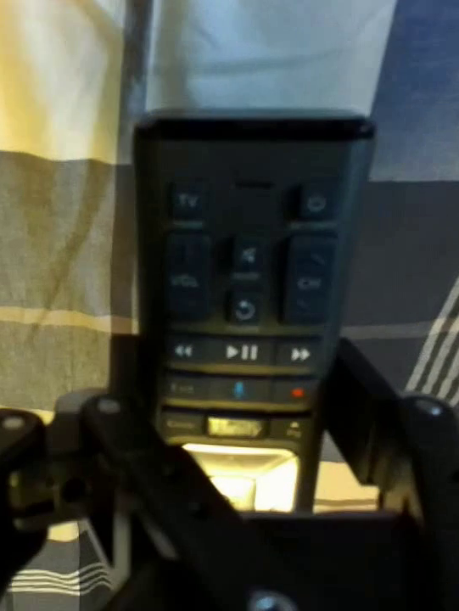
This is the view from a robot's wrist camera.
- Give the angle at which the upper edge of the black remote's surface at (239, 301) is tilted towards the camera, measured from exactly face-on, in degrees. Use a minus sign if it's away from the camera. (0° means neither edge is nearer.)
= 23
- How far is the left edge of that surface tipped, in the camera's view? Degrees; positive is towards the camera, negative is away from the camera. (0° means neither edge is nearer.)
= 6
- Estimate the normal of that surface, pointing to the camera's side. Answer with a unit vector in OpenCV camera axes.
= [0.08, 0.39, -0.92]
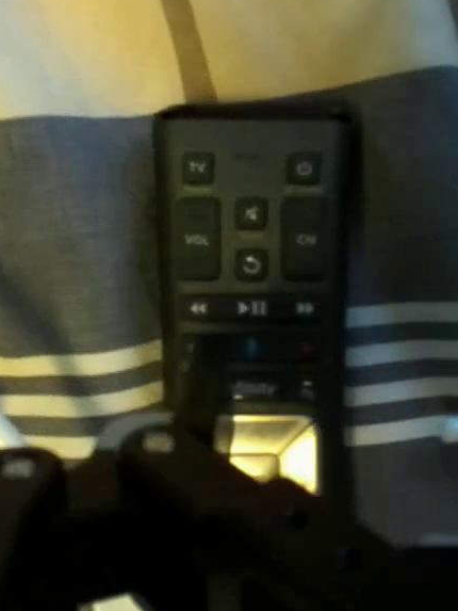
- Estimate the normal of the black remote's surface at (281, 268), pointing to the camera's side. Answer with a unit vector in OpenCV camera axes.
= [-0.06, 0.03, -1.00]
